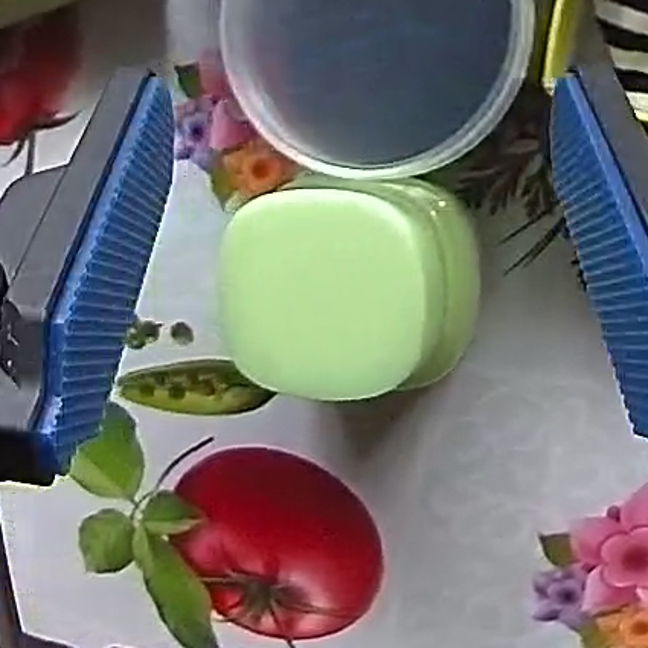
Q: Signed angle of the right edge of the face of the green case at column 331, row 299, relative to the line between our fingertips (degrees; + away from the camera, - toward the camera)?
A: -18
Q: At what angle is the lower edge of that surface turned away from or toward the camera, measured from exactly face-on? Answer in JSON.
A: {"direction": "away", "degrees": 7}
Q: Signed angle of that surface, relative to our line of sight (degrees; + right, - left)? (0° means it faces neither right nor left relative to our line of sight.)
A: -19
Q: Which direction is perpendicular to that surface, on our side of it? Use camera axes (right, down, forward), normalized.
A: x=-0.33, y=0.15, z=-0.93
